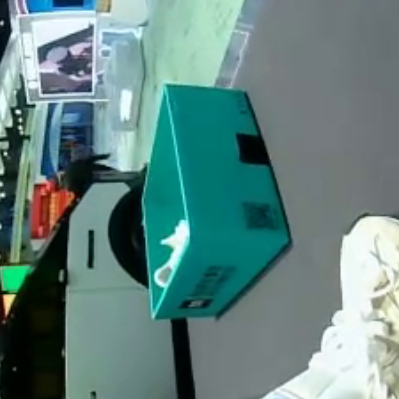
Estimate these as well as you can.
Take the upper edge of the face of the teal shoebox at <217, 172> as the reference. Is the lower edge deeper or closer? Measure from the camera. Closer.
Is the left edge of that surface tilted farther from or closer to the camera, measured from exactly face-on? Closer.
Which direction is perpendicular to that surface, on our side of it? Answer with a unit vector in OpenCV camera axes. x=0.24, y=-0.55, z=-0.80
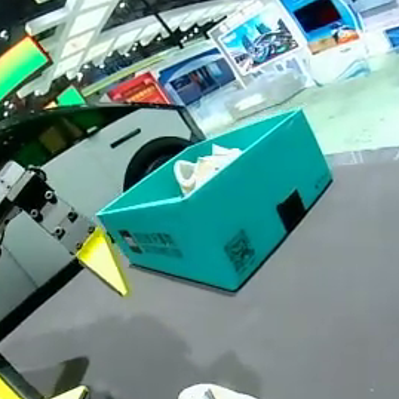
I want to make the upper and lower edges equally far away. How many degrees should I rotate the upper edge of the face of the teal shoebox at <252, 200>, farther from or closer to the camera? Turn it 4° closer to the camera.
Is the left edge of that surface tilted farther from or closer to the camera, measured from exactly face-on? Closer.
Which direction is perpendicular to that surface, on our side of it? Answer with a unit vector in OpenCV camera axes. x=0.56, y=-0.07, z=-0.82
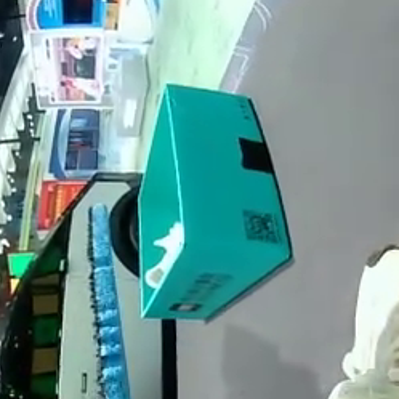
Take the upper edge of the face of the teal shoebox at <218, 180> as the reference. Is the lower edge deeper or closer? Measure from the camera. Closer.
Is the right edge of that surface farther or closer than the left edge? Farther.
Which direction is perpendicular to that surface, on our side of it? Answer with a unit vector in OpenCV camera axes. x=0.28, y=-0.54, z=-0.80
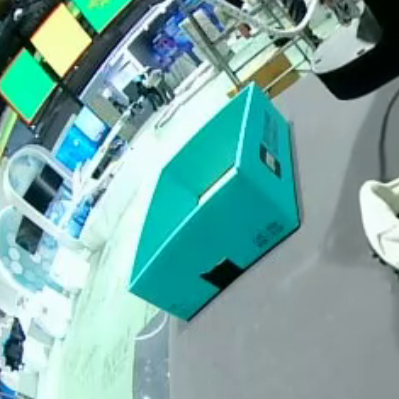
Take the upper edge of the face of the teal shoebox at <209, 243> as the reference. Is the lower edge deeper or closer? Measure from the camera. Deeper.
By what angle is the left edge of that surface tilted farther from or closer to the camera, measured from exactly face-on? 2° farther.
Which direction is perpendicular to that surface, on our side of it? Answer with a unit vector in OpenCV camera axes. x=-0.08, y=0.57, z=-0.82
